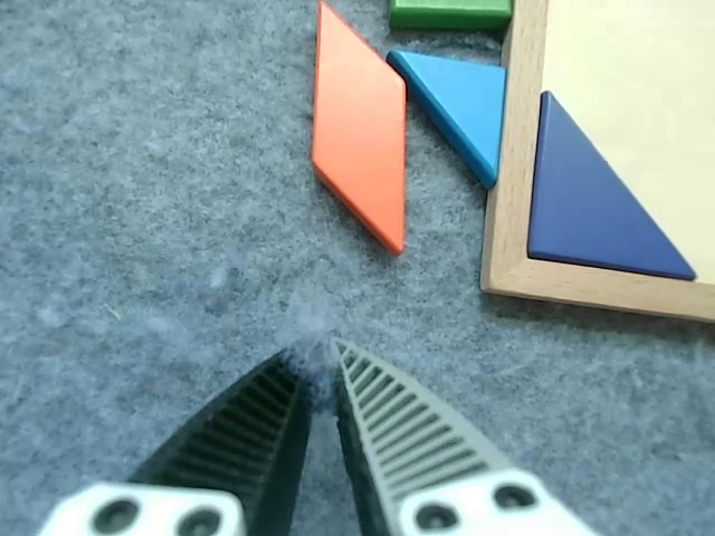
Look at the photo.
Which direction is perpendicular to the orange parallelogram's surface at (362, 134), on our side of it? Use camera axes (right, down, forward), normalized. x=0.04, y=-0.15, z=-0.99
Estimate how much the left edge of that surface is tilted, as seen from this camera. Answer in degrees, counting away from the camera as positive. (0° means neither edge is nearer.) -3
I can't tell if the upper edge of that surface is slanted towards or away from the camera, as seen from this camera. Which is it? away
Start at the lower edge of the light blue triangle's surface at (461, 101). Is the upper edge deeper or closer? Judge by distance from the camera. deeper
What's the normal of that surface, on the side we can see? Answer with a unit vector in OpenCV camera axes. x=0.06, y=-0.15, z=-0.99
